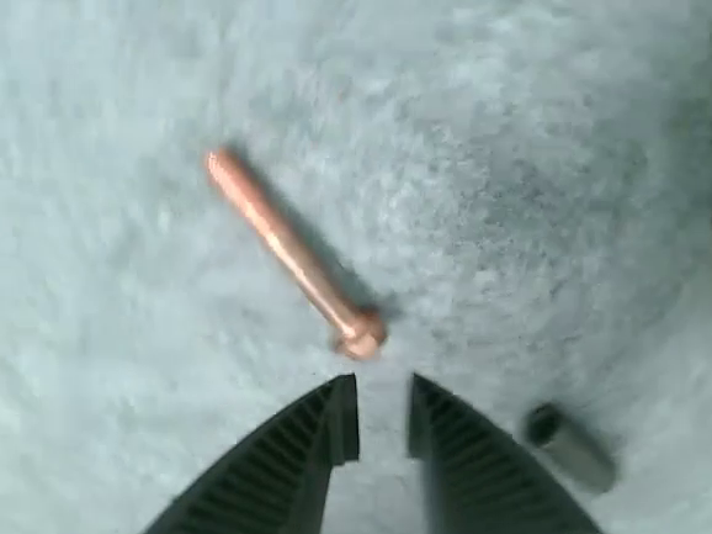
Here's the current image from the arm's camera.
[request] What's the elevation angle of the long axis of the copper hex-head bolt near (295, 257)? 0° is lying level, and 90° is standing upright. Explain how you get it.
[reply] Ends: upper (210, 152); lower (374, 354)
Axis, lower to upper (right, down, forward): (-0.59, -0.77, -0.24)
Up: (-0.04, 0.39, -0.92)
Result: 3 deg
